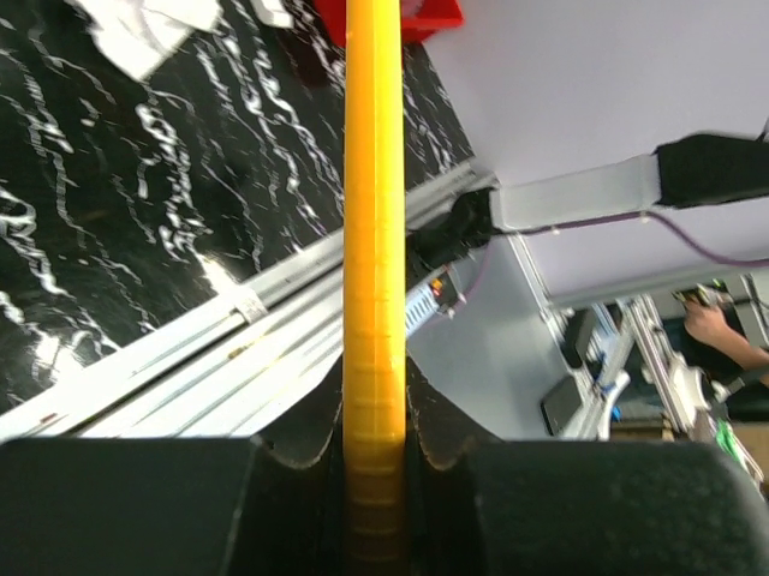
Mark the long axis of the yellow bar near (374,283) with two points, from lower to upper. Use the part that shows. (377,561) and (372,0)
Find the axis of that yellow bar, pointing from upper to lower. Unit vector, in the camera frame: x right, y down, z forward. (0.01, 1.00, -0.09)
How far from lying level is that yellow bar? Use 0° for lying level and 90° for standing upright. 8°
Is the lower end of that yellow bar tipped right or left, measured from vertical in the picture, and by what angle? 0°
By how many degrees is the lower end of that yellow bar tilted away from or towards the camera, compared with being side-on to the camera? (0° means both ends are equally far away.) Towards by 8°
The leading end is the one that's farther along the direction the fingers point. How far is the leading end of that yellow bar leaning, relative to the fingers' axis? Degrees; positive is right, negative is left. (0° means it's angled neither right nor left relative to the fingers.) -2
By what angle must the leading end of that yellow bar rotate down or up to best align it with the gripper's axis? Turn it down by 36°
